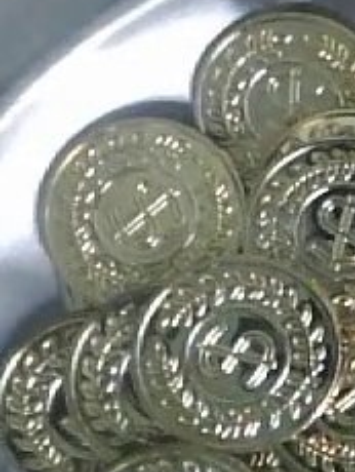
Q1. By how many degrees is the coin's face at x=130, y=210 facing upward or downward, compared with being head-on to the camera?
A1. 0 degrees

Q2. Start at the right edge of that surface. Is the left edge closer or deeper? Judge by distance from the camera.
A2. deeper

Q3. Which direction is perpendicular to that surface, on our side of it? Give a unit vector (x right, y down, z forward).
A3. (-0.32, 0.03, -0.95)

